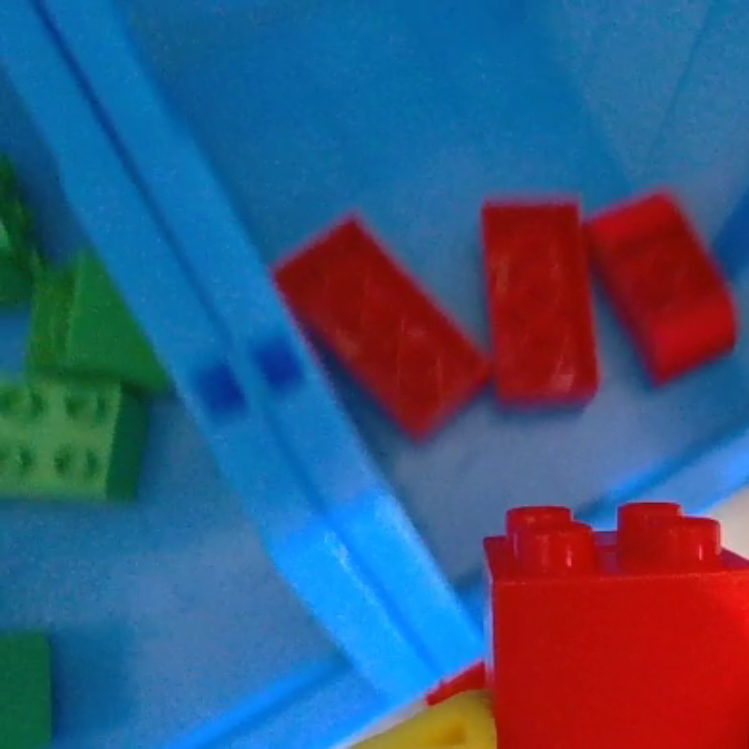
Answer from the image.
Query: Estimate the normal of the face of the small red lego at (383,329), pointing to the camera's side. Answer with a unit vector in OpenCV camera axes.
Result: x=-0.07, y=-0.29, z=-0.96
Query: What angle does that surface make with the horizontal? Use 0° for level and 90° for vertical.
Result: 1 deg.
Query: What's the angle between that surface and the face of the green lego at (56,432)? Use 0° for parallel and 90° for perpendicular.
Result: 2 deg.
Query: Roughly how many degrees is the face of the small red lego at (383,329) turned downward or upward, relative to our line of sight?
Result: 20 deg upward.
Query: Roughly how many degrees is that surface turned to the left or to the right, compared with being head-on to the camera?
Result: 3 deg to the left.
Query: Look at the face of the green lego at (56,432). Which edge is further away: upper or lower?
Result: The upper edge.
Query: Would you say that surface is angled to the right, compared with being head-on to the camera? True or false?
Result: False.
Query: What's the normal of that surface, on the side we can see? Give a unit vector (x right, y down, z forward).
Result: x=-0.10, y=-0.27, z=-0.96
